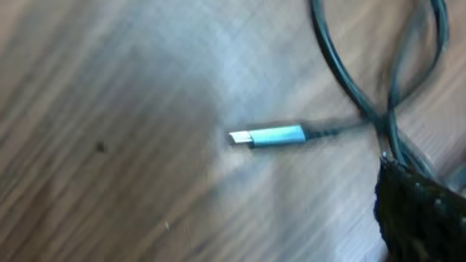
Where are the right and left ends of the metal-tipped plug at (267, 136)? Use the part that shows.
(306, 133) and (229, 139)
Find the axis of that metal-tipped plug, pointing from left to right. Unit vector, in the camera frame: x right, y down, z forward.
(0.99, -0.08, 0.12)
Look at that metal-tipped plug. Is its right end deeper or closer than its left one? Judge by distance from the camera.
Deeper
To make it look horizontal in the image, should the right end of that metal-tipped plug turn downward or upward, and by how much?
Turn it downward by 4 deg
